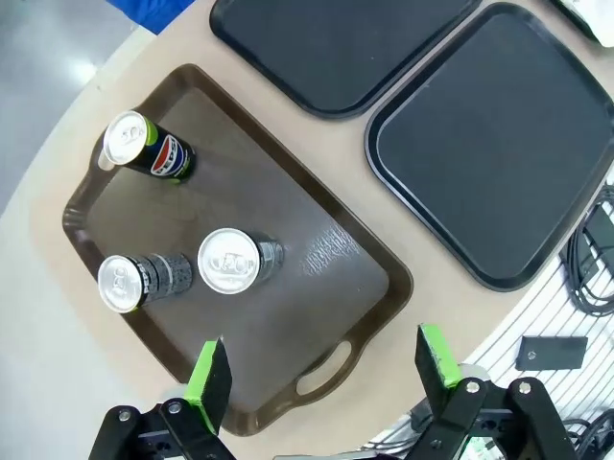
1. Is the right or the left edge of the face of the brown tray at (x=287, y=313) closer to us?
the right edge
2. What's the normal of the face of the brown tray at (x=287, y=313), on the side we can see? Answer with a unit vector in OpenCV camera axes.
(-0.10, -0.02, -0.99)
